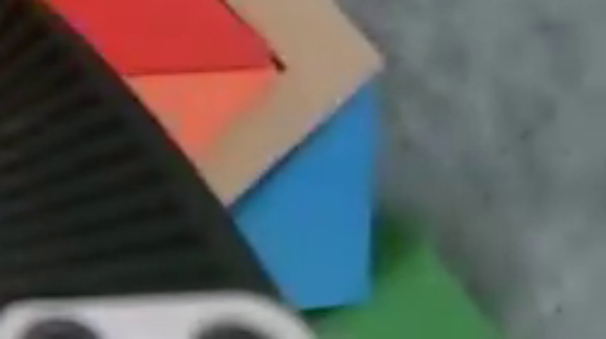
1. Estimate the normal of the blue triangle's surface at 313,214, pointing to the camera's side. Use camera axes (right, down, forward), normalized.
[0.41, 0.47, -0.78]
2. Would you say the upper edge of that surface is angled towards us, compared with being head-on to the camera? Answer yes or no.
Yes
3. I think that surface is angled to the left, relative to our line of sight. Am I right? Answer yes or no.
No
